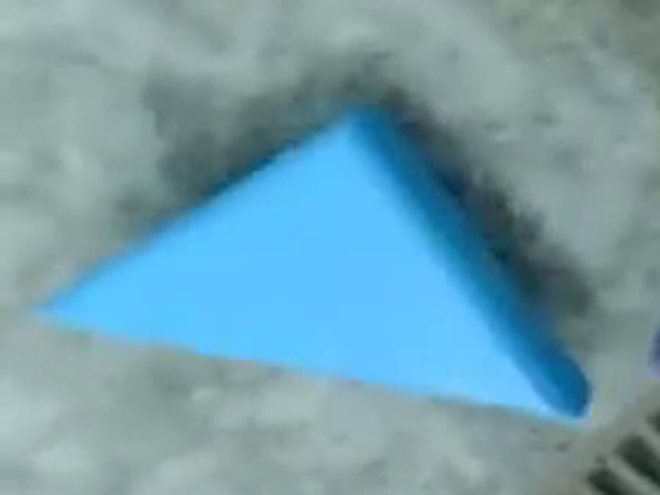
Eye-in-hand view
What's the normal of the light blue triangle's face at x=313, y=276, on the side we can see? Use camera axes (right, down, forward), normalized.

[-0.39, 0.48, -0.78]

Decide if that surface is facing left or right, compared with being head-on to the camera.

left

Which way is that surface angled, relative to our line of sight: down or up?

down

